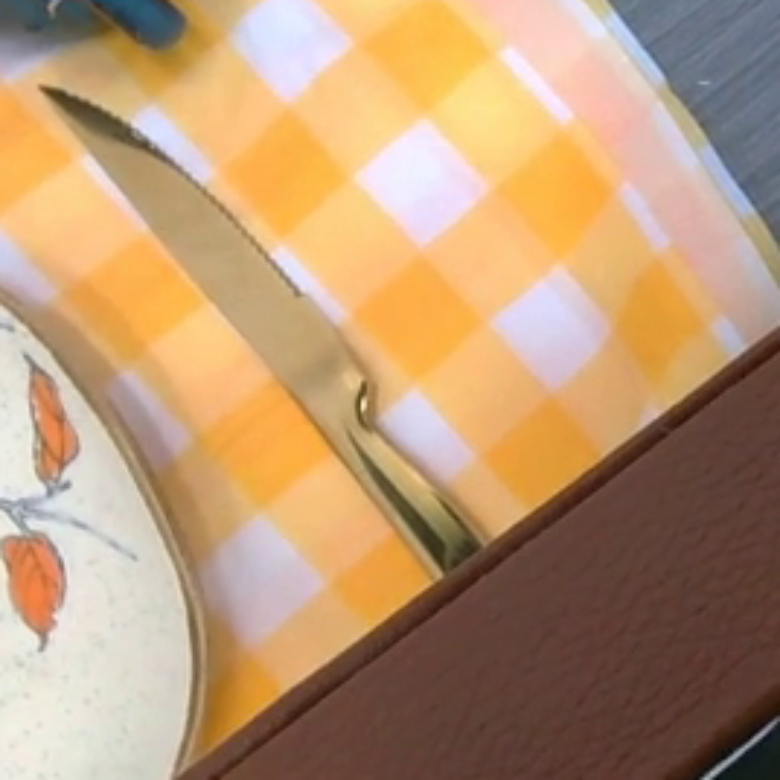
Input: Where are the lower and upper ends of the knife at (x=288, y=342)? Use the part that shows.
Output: (x=462, y=561) and (x=77, y=77)
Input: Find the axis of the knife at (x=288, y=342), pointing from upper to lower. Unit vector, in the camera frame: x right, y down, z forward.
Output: x=0.55, y=0.76, z=-0.35
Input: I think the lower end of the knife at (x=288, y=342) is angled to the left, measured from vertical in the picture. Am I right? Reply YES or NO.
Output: NO
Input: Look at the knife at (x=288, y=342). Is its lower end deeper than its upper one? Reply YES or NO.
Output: NO
